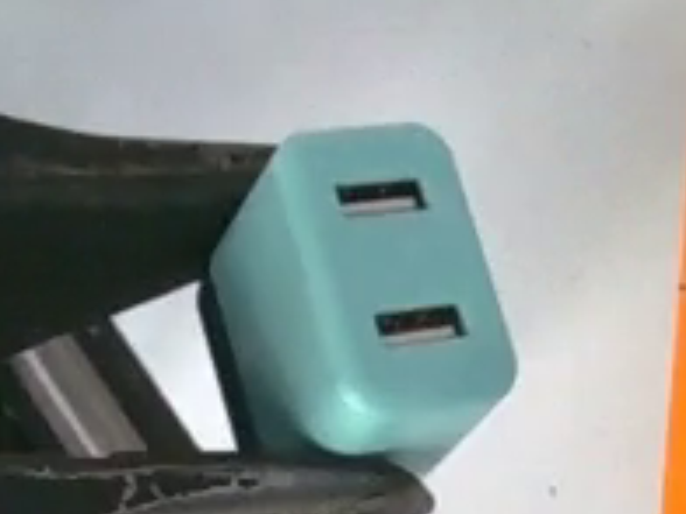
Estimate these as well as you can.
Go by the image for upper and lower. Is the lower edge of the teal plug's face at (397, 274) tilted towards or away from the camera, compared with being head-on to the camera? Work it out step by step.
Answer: Normal (right, down, forward): (0.30, -0.42, -0.86)
Result: Towards.
